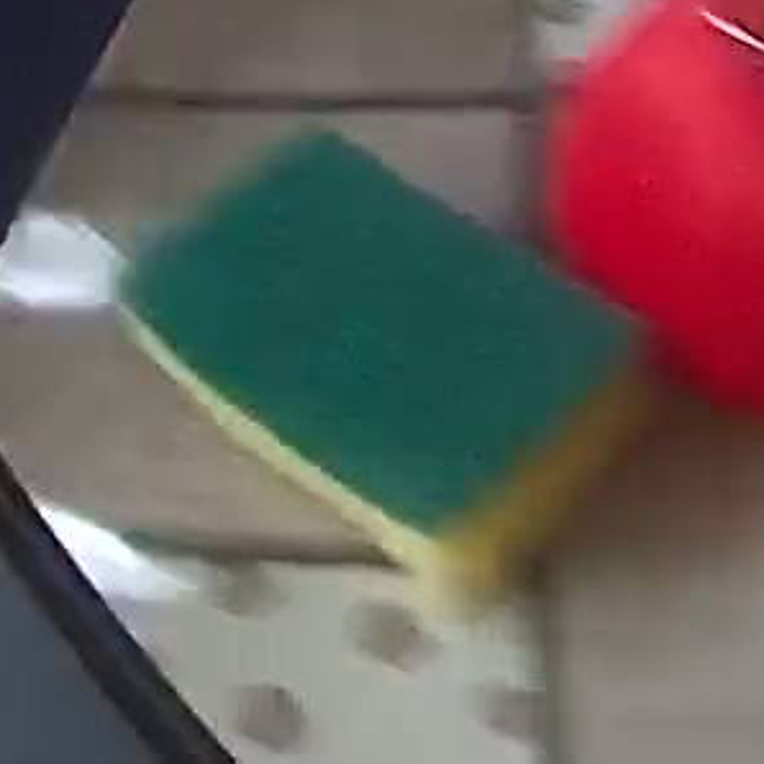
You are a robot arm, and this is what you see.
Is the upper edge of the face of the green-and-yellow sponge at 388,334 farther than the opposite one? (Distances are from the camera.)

yes

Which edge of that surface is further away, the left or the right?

left

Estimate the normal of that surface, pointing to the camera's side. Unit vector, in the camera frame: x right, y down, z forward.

(-0.25, -0.47, -0.85)

